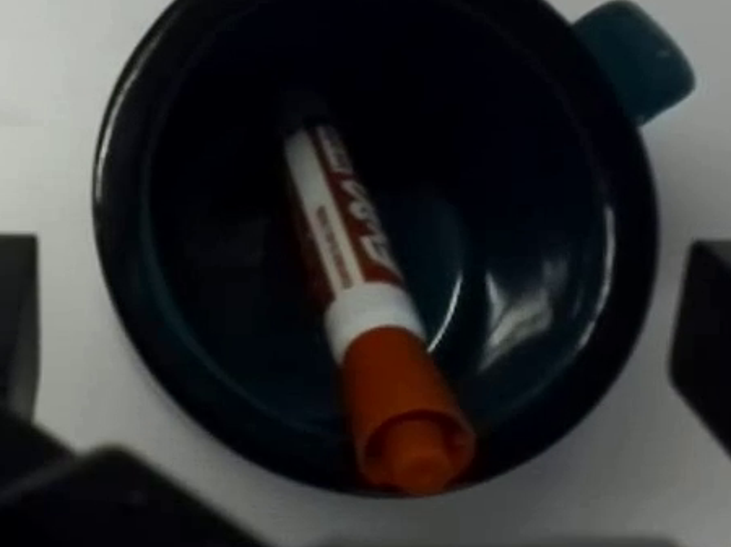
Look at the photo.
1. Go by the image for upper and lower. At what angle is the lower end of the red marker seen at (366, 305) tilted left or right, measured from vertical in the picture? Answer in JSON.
{"direction": "right", "degrees": 18}
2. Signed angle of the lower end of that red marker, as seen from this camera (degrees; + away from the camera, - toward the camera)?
-52
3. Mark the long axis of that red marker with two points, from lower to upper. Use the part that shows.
(428, 496) and (307, 125)
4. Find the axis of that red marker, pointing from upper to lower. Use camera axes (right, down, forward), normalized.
x=0.19, y=0.59, z=-0.78
